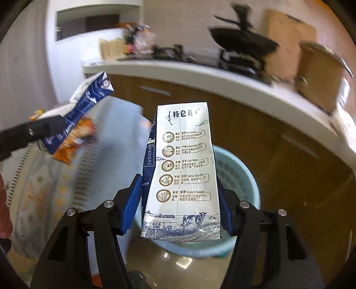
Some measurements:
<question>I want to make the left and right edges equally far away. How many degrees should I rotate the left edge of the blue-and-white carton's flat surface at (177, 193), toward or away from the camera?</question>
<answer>turn it toward the camera by 9°</answer>
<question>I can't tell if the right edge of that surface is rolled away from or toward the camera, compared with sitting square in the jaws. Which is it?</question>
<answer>toward</answer>
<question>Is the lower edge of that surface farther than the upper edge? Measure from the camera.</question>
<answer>no</answer>
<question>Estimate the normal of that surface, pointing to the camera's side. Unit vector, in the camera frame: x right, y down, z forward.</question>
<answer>(-0.15, -0.62, -0.77)</answer>
